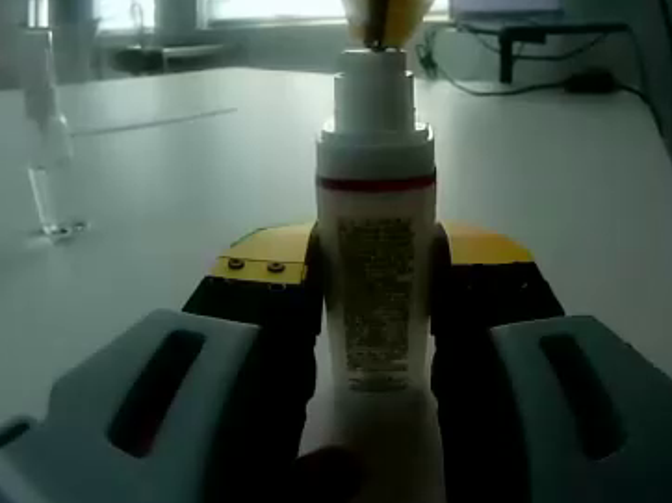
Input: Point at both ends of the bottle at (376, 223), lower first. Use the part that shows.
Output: (375, 391) and (374, 50)
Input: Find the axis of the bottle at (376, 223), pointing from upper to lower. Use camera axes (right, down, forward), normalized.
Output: x=0.03, y=0.90, z=0.44
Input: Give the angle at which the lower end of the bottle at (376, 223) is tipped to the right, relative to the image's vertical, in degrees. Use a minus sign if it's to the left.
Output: 0
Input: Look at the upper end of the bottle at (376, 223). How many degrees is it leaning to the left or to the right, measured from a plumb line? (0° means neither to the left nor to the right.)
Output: Right by 1°.
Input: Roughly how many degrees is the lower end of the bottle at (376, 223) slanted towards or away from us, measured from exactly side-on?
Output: Away by 27°.
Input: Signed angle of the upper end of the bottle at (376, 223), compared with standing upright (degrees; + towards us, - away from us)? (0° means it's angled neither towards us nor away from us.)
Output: -6
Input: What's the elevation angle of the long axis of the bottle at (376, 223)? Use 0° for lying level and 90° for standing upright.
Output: 84°.
